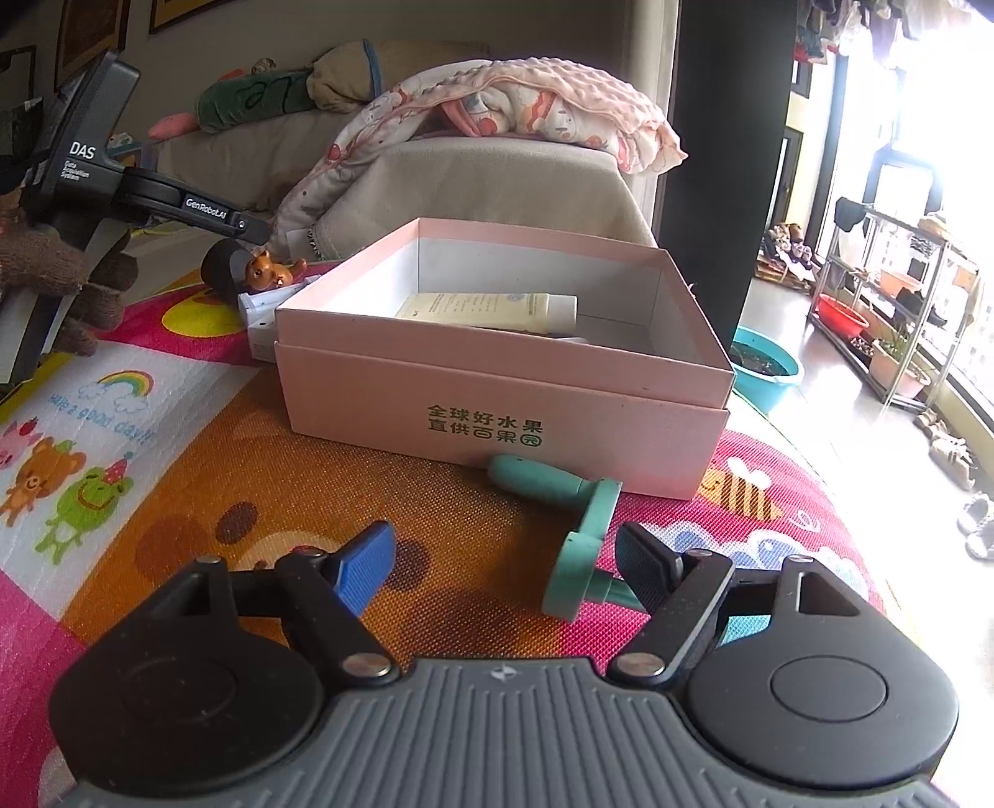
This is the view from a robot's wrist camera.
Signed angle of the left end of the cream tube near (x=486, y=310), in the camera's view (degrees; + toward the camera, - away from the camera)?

-14

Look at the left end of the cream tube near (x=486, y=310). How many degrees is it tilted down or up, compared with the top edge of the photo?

Up by 4°

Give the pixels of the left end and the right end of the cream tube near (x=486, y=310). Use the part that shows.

(x=396, y=305) and (x=575, y=318)

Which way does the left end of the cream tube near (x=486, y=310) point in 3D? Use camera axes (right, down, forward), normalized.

(-0.97, -0.12, 0.19)

